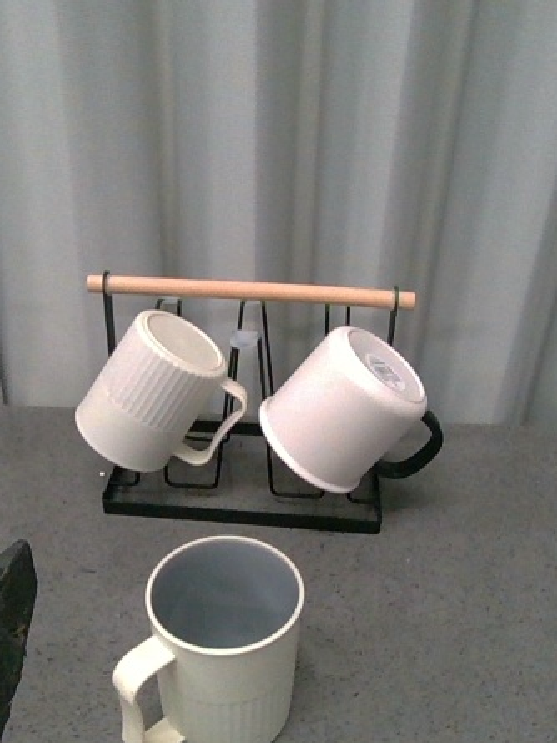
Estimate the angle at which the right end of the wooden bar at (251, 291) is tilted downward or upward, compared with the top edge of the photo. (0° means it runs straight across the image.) Downward by 3°
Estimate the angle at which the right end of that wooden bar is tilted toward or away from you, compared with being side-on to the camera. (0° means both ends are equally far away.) Toward me by 6°
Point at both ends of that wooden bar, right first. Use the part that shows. (416, 299) and (87, 283)
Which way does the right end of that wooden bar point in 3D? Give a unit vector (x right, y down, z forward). [1.00, 0.07, -0.06]
